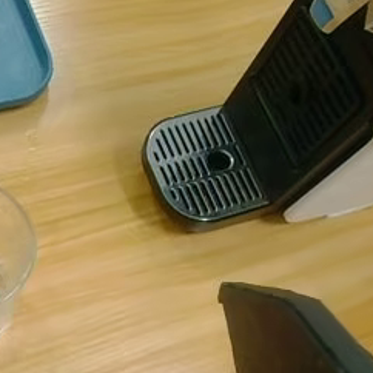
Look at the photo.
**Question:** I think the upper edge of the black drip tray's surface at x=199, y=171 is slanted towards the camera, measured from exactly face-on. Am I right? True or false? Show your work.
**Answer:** Normal (right, down, forward): x=0.38, y=-0.50, z=-0.78
Result: False.

